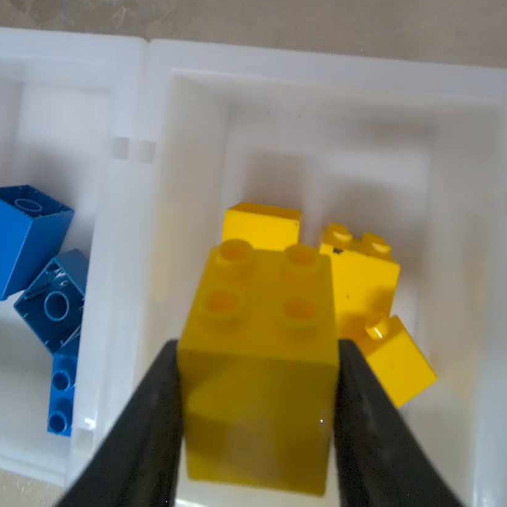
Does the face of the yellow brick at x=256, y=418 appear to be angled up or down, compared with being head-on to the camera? down
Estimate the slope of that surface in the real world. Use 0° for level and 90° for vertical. 16°
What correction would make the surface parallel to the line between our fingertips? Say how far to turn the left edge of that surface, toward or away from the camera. turn it toward the camera by 5°
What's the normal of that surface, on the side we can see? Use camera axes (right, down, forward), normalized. x=-0.09, y=0.45, z=-0.89
